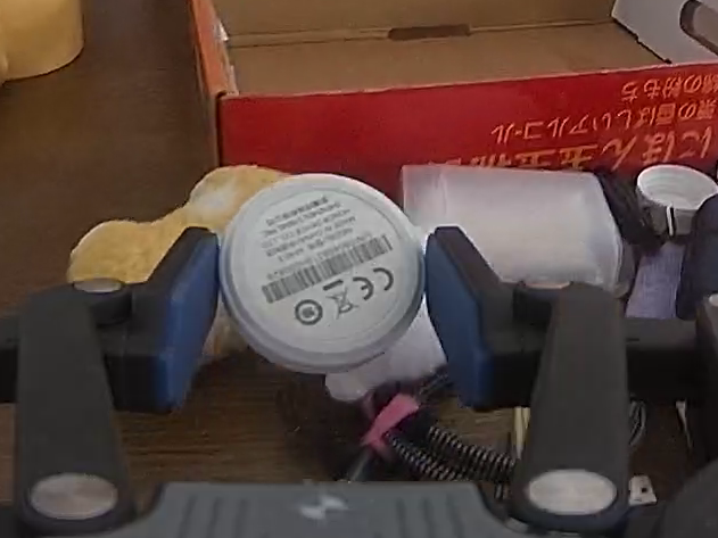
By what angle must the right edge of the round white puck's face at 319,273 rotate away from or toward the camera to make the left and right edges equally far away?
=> turn it 3 degrees away from the camera
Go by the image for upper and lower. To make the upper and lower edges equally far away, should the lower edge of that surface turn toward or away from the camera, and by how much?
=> turn it 25 degrees away from the camera
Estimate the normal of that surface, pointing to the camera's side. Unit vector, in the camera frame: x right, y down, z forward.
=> (-0.01, -0.43, -0.90)
